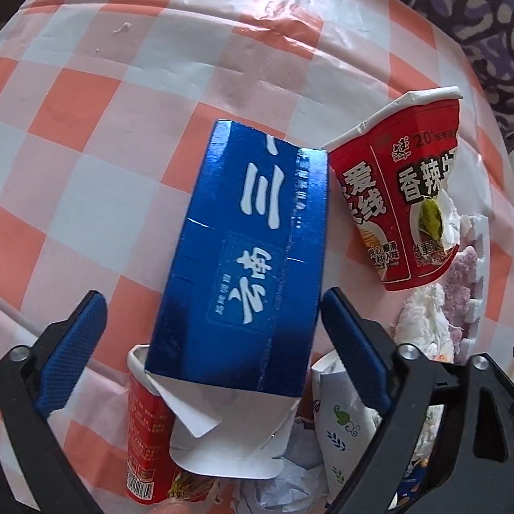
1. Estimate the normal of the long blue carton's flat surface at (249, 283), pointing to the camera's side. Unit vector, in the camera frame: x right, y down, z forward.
x=0.29, y=-0.29, z=-0.91
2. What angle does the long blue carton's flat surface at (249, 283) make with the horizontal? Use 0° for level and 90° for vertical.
20 deg
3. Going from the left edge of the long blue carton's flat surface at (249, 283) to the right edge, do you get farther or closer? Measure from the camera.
Farther
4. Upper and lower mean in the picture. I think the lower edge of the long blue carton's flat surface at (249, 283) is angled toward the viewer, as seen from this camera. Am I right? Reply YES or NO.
YES
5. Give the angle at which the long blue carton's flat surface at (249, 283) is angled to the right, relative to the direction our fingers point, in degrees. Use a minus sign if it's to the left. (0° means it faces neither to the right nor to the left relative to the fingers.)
11
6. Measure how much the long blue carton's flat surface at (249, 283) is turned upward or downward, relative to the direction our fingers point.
Upward by 40 deg
